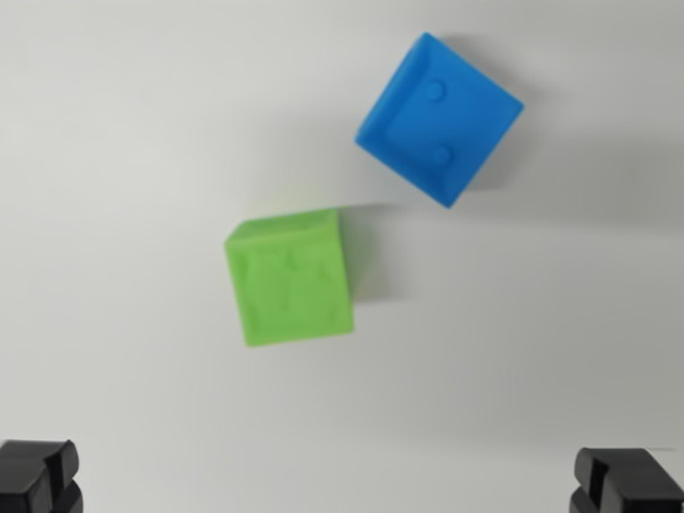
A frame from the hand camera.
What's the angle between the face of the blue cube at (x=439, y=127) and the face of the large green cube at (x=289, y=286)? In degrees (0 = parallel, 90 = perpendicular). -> 2 deg
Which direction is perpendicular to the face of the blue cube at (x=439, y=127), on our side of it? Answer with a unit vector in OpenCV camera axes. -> x=-0.06, y=0.18, z=-0.98
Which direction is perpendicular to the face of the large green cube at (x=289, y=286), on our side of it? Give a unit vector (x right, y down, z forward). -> x=-0.02, y=0.21, z=-0.98
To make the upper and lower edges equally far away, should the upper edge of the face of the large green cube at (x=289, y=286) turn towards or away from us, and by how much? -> turn it 15 deg away from us
